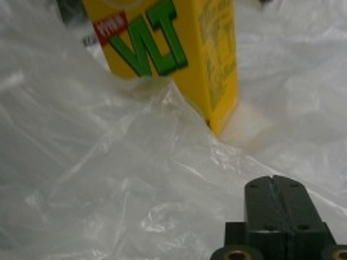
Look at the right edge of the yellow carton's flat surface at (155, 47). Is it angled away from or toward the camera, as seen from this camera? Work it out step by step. Normal (right, down, forward): (-0.46, 0.63, -0.62)
Result: Toward the camera.
